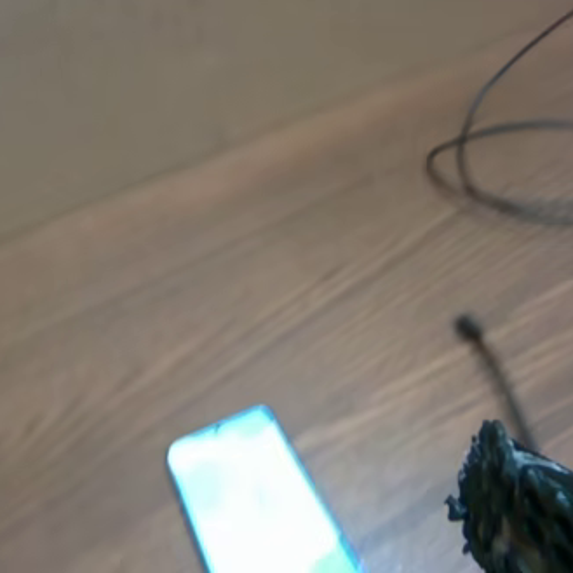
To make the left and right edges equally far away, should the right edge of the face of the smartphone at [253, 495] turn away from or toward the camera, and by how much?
Turn it away from the camera by 8°
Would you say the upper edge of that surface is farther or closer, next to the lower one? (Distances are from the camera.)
Farther
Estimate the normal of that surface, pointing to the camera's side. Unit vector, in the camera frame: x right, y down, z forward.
(-0.09, -0.71, -0.70)
